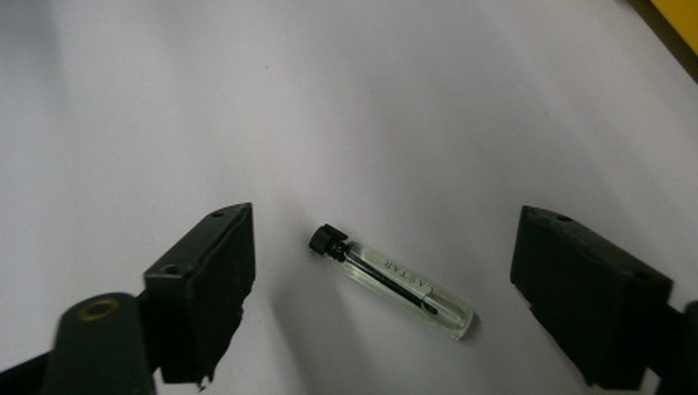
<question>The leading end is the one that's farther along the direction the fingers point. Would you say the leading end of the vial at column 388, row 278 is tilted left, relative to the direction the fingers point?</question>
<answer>Yes</answer>
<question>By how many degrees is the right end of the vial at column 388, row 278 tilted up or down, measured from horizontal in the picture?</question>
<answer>31 degrees down</answer>
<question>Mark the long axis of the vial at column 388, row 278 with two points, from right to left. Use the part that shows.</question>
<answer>column 469, row 326 and column 314, row 234</answer>
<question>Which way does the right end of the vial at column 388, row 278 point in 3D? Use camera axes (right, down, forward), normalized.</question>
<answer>[0.86, 0.49, -0.15]</answer>
